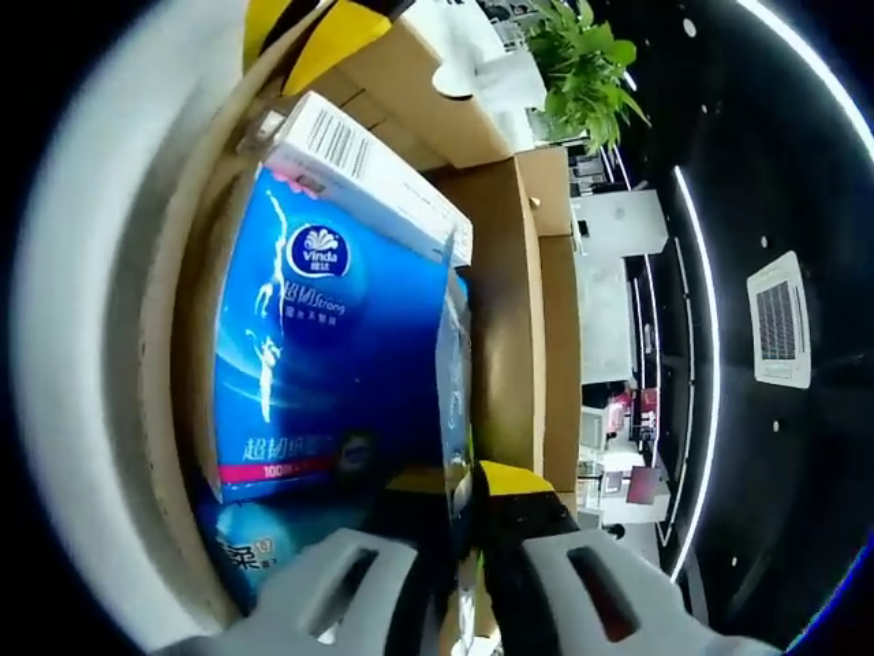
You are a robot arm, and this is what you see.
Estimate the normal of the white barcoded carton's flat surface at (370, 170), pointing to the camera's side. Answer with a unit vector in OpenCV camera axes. (0.85, -0.10, -0.52)
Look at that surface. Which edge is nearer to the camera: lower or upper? lower
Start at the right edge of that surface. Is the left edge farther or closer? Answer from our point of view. closer
